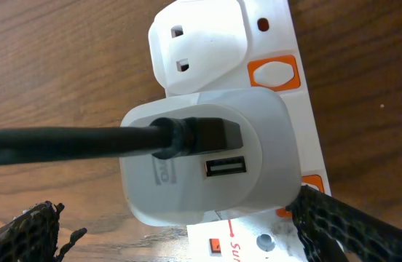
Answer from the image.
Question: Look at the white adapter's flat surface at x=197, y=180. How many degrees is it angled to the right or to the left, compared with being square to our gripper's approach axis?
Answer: 25° left.

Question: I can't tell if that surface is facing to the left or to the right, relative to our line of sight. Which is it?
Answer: Left.

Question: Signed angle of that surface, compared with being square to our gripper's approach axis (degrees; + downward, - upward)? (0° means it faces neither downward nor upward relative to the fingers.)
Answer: -24

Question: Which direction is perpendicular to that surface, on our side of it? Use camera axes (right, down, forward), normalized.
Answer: (-0.26, 0.00, -0.96)

